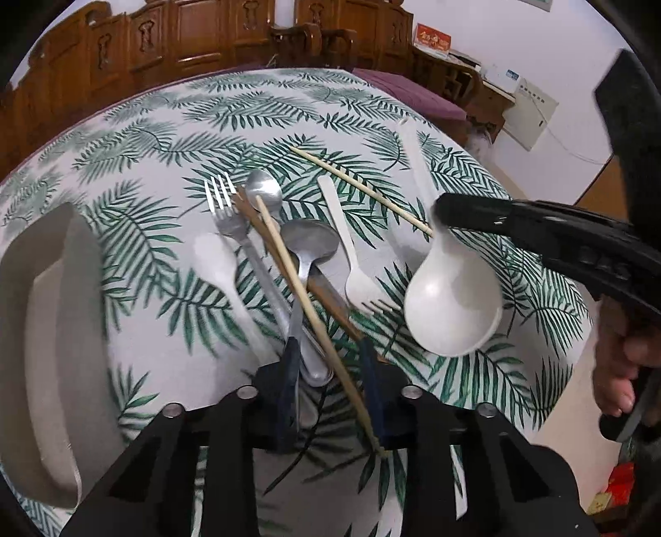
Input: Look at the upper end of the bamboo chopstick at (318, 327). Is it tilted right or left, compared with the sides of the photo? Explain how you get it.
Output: Ends: upper (257, 196); lower (384, 455)
Result: left
